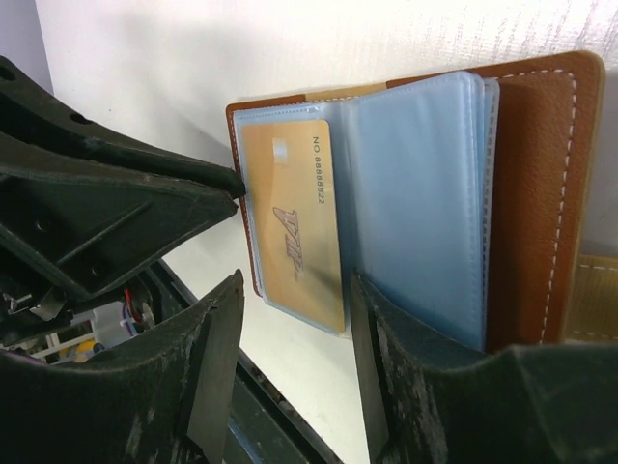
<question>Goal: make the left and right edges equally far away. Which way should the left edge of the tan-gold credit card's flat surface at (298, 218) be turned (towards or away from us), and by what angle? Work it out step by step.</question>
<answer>Normal (right, down, forward): [-0.75, 0.26, -0.61]
Result: Turn it 52° towards us.</answer>
